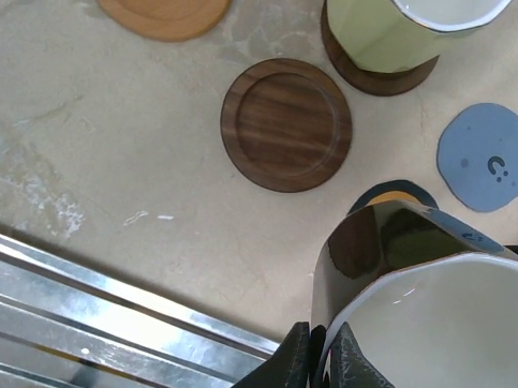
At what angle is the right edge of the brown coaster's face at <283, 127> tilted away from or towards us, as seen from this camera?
5° away from us

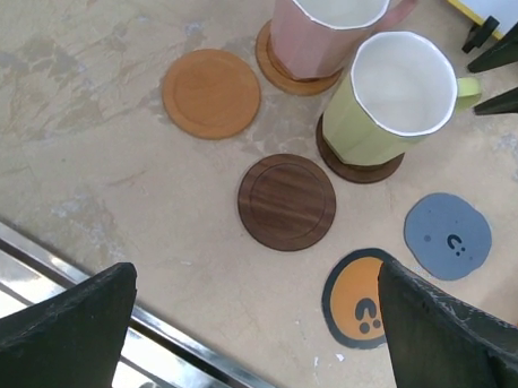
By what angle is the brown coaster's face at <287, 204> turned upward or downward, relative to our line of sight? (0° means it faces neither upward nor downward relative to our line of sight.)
11° upward

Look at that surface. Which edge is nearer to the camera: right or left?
the left edge

